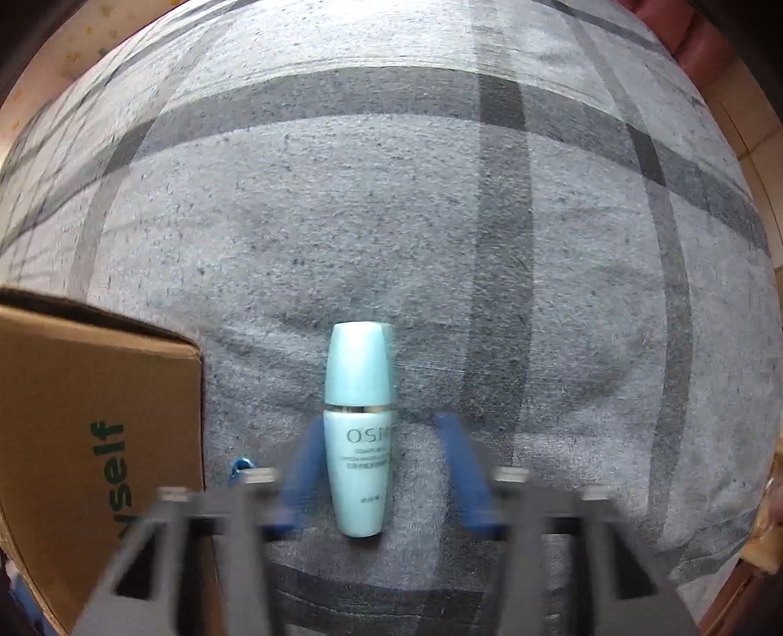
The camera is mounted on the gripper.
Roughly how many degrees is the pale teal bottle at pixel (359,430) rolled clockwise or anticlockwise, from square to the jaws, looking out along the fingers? anticlockwise by 1°
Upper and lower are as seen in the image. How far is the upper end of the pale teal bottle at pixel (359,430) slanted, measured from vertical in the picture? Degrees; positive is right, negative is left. -2
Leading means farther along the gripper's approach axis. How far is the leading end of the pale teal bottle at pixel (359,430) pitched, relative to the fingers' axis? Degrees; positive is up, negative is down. 69
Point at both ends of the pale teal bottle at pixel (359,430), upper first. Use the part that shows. (357,322) and (363,537)
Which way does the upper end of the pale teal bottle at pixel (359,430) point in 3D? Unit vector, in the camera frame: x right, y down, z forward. (-0.02, -0.99, 0.17)
